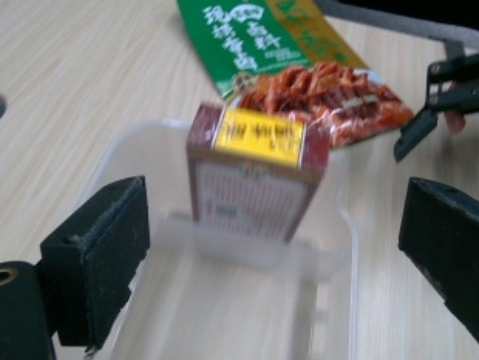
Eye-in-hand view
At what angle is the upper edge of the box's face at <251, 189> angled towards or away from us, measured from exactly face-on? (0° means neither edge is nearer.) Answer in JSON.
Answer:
{"direction": "towards", "degrees": 58}
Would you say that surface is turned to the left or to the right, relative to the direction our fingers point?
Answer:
Left.
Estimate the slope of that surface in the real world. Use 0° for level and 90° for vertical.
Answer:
87 degrees.
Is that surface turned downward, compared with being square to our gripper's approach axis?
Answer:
Yes.
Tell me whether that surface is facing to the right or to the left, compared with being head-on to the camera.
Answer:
Left.
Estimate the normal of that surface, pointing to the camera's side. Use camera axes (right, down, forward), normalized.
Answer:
[-0.17, 0.82, -0.55]
